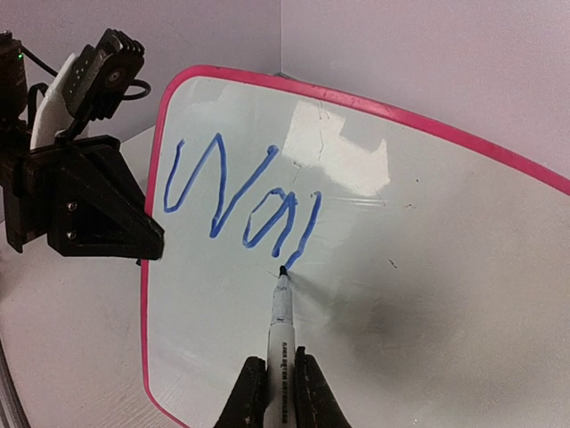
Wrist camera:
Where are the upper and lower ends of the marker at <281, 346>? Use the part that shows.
<283, 266> and <280, 427>
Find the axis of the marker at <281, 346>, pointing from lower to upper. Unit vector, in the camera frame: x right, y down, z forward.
[0.00, -0.29, 0.96]
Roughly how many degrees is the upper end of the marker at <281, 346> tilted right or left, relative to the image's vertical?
1° right
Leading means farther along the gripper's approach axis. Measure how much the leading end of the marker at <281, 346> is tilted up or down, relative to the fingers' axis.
9° down
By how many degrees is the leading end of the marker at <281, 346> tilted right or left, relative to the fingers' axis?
1° right
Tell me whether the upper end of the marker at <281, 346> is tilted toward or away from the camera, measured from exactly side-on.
away
